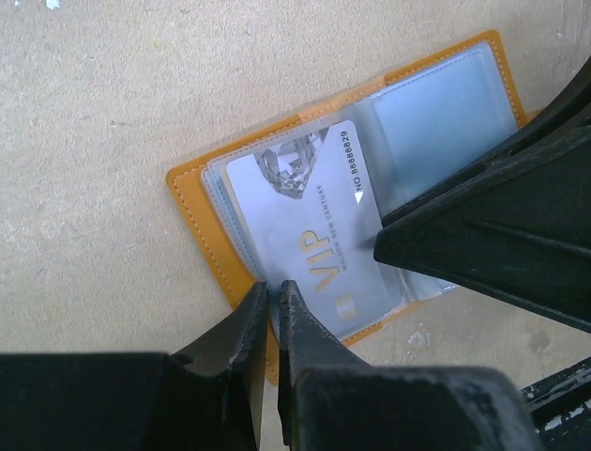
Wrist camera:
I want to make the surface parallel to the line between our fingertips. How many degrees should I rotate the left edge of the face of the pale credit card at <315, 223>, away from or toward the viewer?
Turn it 12° away from the viewer

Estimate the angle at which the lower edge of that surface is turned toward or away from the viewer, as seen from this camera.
9° away

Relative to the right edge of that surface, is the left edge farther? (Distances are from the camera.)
Nope

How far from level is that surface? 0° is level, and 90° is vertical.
3°

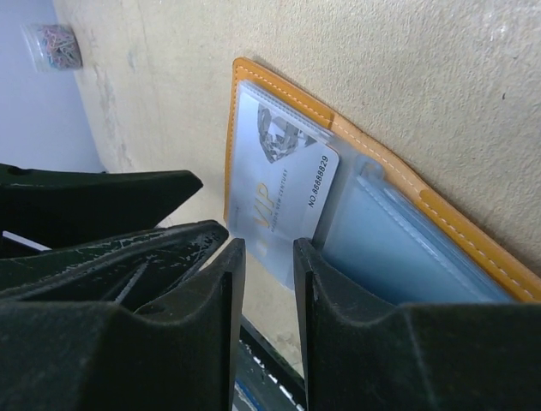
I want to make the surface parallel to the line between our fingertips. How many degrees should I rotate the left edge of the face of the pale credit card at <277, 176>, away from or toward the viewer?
Turn it 49° toward the viewer

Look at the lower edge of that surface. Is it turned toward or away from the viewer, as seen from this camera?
Away

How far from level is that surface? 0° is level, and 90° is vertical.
4°

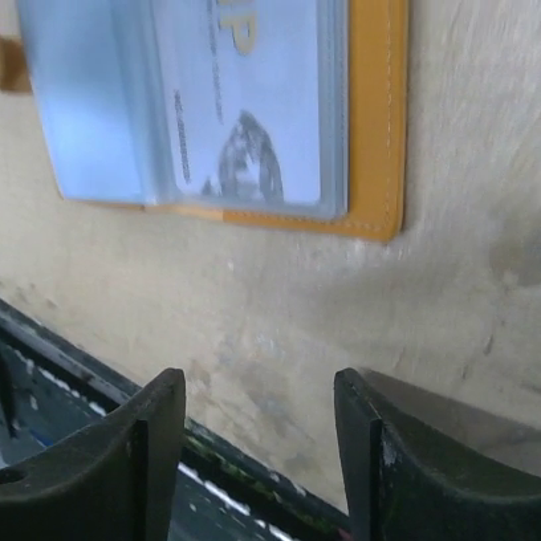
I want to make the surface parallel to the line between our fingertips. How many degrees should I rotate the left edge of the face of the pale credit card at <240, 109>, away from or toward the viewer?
Turn it 41° toward the viewer

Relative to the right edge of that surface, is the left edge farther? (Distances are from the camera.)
Yep

